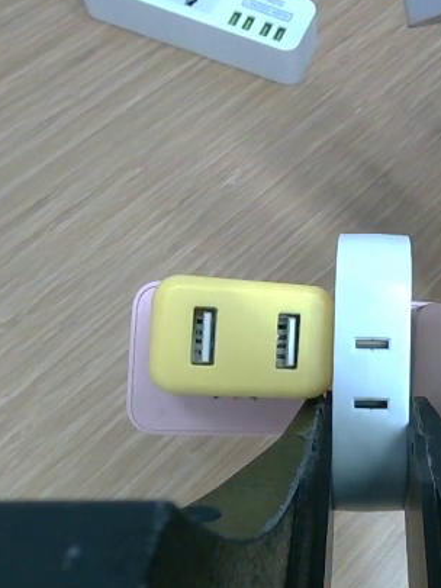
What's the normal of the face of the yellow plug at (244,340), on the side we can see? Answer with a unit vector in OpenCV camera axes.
(-0.11, -0.12, -0.99)
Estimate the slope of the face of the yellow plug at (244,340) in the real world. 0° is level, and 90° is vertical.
16°
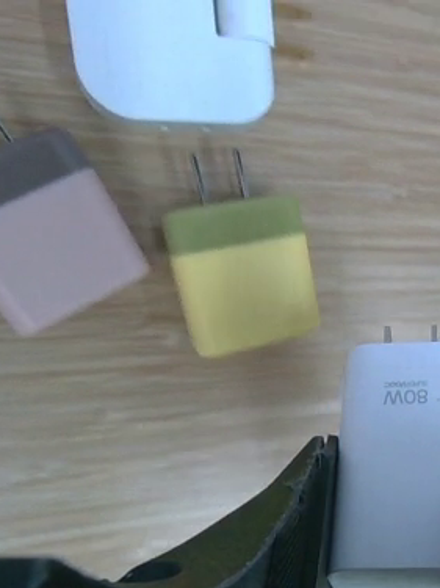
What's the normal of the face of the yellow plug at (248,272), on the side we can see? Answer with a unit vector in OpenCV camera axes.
(0.13, 0.06, -0.99)
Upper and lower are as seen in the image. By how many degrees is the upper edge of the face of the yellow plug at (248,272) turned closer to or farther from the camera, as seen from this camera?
2° closer to the camera
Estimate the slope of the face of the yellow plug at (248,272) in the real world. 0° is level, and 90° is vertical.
3°
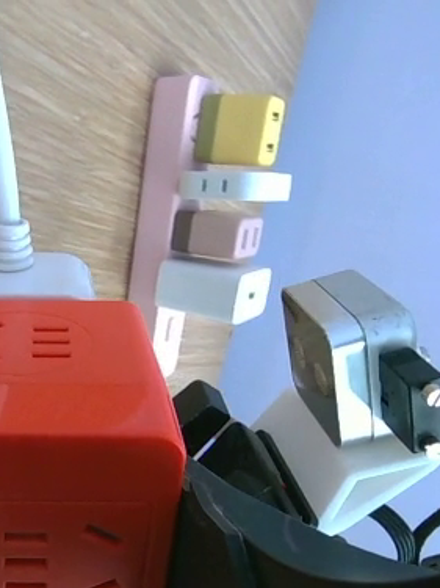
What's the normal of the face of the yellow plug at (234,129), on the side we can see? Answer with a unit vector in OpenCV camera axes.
(-0.36, 0.08, -0.93)
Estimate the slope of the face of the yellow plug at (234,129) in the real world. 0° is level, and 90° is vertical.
89°
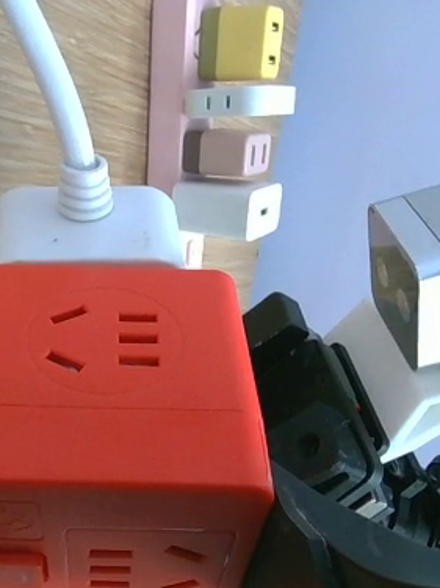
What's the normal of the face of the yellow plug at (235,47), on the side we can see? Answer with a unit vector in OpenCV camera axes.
(-0.40, 0.23, -0.89)
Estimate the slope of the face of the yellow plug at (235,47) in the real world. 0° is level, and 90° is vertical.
88°
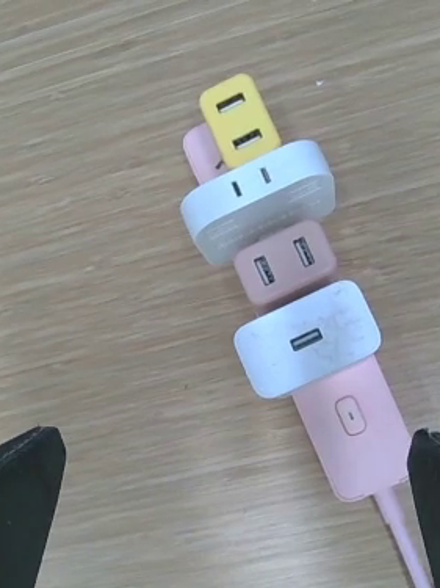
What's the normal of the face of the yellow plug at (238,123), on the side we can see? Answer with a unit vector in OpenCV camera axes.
(-0.26, -0.16, -0.95)
